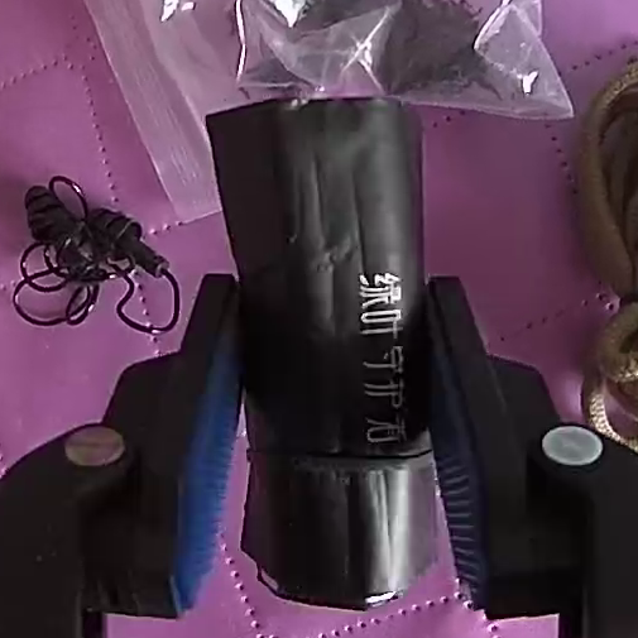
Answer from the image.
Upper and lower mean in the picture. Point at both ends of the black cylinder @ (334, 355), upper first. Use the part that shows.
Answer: (321, 98) and (347, 609)
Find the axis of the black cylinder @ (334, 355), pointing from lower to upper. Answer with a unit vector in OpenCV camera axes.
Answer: x=-0.05, y=-0.98, z=-0.19
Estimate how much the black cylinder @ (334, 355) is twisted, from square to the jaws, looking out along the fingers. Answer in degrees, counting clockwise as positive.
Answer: -3
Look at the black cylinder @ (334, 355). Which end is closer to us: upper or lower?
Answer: the upper end
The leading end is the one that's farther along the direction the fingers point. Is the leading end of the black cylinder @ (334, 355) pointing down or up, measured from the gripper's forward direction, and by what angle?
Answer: up by 70°
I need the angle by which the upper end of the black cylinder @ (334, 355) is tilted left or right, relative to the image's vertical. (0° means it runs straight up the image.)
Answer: left by 3°
